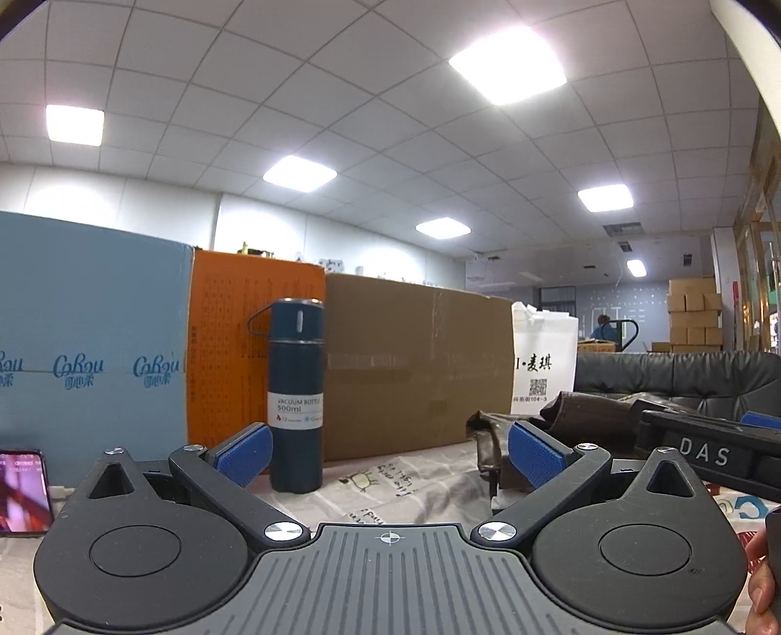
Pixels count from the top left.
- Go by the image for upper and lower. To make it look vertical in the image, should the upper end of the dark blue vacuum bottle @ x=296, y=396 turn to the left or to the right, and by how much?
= Turn it 1° right
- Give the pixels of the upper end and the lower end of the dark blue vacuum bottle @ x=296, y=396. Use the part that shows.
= x=296, y=298 and x=300, y=493
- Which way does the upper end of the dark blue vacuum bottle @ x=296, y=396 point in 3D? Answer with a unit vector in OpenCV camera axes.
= x=-0.01, y=-0.99, z=0.14
